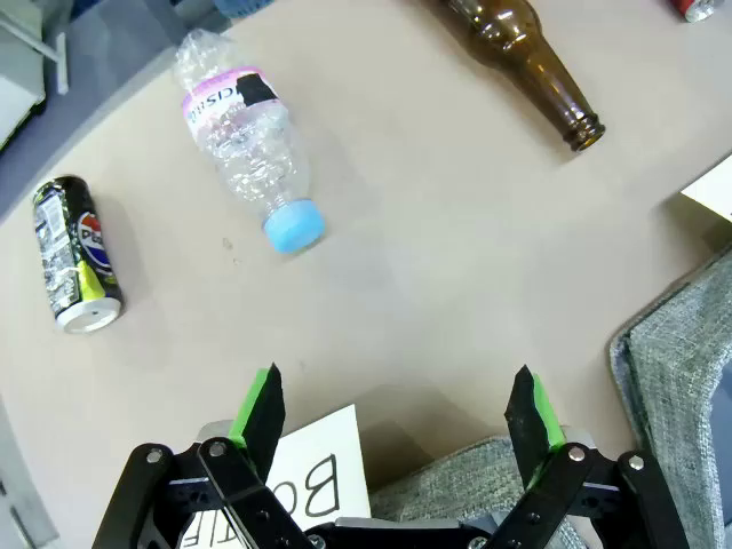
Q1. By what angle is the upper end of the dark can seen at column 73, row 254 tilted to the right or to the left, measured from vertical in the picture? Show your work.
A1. Ends: upper column 60, row 177; lower column 92, row 330
Result: 12 deg left

